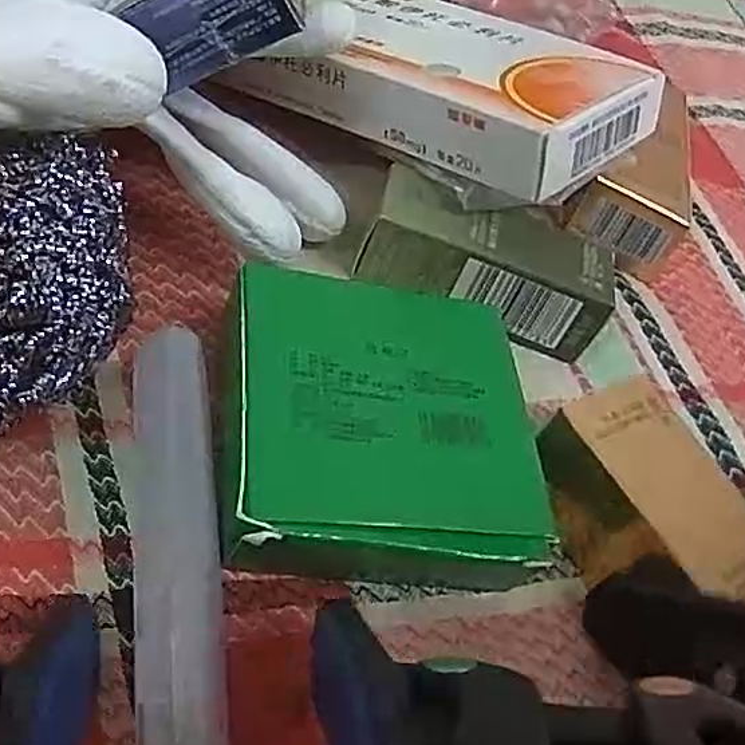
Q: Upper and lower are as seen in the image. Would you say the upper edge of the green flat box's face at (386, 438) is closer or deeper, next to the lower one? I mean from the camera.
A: deeper
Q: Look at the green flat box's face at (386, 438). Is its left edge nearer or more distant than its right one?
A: nearer
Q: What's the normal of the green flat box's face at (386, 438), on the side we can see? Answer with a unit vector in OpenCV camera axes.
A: x=0.36, y=-0.58, z=-0.73
